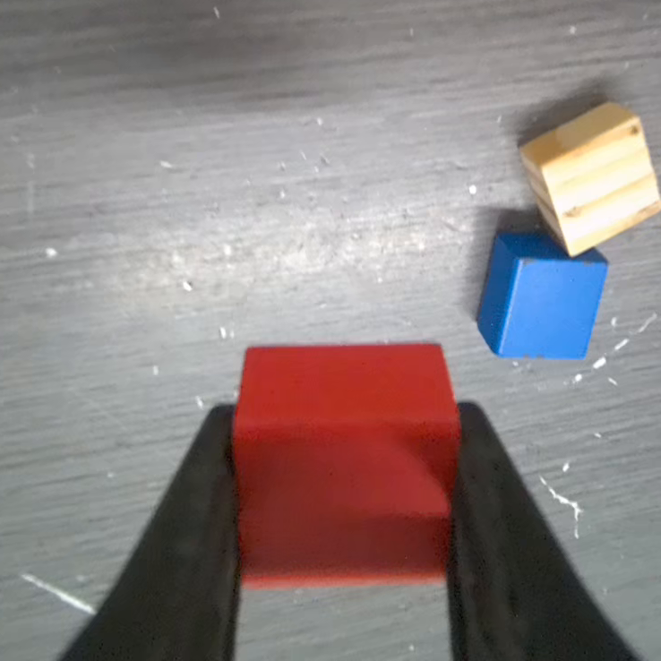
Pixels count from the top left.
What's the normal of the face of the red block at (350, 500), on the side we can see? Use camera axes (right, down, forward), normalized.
x=0.01, y=0.48, z=-0.88
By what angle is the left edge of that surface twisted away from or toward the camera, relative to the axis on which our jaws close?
Toward by 1 degree.
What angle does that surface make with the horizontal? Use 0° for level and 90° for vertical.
11 degrees.
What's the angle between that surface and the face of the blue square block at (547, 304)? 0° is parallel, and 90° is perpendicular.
10 degrees.
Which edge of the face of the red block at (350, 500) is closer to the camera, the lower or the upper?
Upper.
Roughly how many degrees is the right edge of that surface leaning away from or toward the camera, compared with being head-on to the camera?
Away by 3 degrees.
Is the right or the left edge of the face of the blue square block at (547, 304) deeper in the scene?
Right.
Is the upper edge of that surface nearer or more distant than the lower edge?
Nearer.
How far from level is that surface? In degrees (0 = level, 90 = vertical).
1 degree.
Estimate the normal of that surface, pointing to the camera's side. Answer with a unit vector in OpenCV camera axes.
x=0.15, y=0.55, z=-0.82
